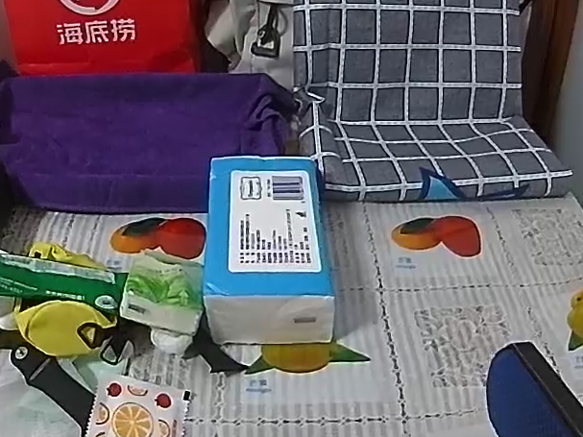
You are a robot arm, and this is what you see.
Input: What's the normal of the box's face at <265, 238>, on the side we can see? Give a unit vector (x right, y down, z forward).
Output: x=0.04, y=-0.74, z=-0.67
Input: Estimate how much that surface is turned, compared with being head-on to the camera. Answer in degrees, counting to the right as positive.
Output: 1
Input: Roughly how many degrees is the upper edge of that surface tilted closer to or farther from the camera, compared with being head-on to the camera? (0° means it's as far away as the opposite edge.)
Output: Farther by 46°
